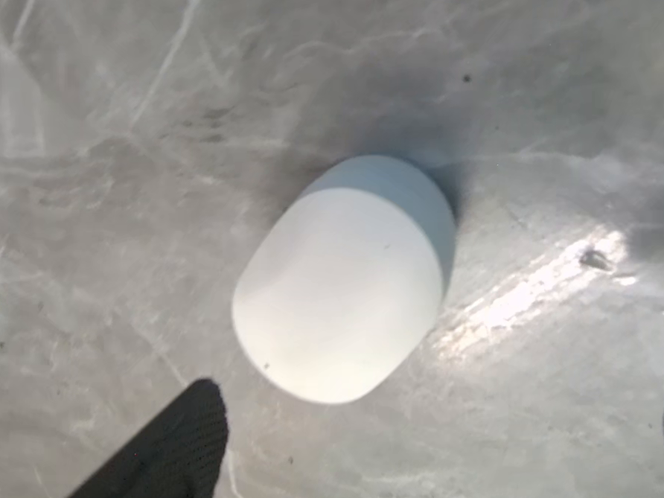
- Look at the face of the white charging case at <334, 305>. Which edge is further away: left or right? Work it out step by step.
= Normal (right, down, forward): (-0.39, 0.53, -0.76)
Result: the left edge
